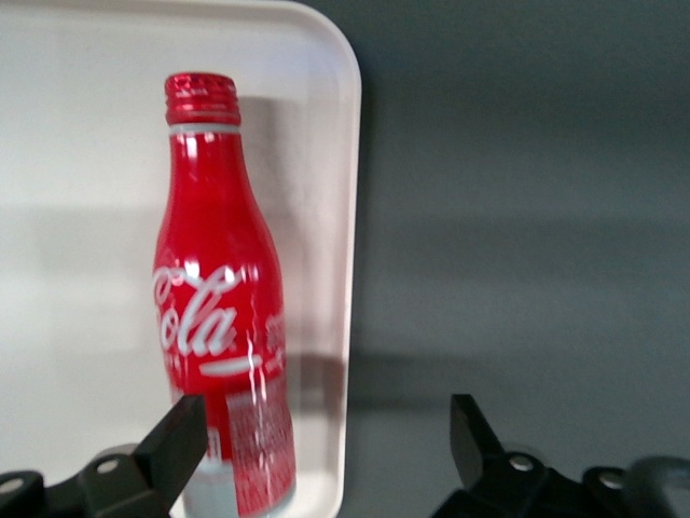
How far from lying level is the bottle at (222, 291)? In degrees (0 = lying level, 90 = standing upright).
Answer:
6°
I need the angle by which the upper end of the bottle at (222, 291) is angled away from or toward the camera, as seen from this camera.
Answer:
toward by 8°
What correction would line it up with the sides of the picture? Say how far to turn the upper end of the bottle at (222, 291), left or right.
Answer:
turn it right by 9°
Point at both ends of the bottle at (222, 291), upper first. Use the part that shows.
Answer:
(189, 72) and (257, 516)
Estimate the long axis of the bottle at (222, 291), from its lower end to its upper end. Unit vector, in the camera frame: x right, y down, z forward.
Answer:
(-0.13, -0.99, -0.07)
